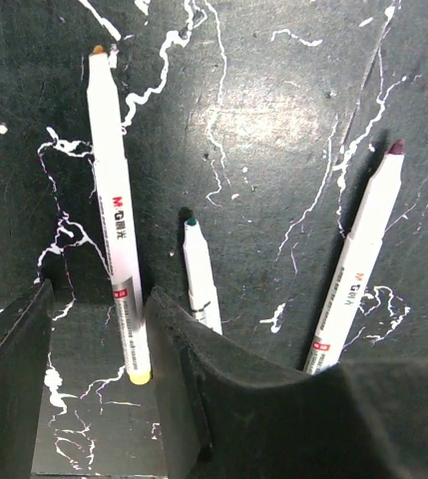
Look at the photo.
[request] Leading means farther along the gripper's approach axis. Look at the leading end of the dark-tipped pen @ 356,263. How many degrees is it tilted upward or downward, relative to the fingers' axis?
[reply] 72° upward.
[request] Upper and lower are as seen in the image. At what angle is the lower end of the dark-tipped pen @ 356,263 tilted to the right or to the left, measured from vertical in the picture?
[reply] 20° to the left.
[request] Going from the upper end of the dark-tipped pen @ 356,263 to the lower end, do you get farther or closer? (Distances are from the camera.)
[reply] Farther.
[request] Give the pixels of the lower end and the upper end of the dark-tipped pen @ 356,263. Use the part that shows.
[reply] 314,376 and 401,141
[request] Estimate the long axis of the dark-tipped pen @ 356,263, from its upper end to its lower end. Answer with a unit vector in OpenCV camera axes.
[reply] [-0.11, 0.85, 0.51]
